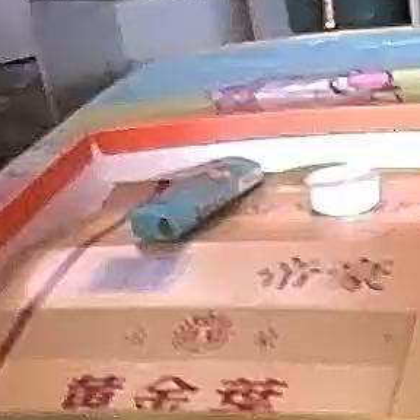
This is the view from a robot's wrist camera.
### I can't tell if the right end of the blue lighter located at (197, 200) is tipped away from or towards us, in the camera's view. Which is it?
Away from us

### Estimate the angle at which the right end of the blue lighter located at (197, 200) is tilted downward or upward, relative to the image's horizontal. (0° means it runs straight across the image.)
Upward by 30 deg

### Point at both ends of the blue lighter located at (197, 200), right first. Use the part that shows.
(261, 164) and (134, 238)

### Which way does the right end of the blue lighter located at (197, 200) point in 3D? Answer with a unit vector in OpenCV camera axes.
x=0.55, y=-0.34, z=0.76

